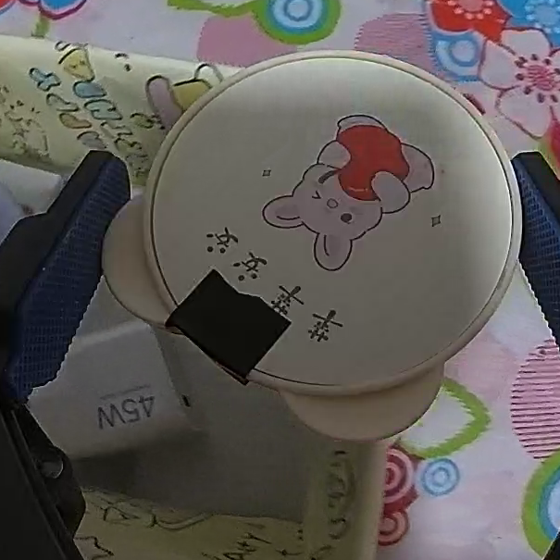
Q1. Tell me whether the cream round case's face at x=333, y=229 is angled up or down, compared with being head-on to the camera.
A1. up

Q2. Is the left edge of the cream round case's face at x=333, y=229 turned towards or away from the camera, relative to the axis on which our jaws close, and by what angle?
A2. away from the camera by 2°

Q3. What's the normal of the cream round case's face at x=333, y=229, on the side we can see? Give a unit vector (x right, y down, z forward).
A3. (-0.08, -0.23, -0.97)

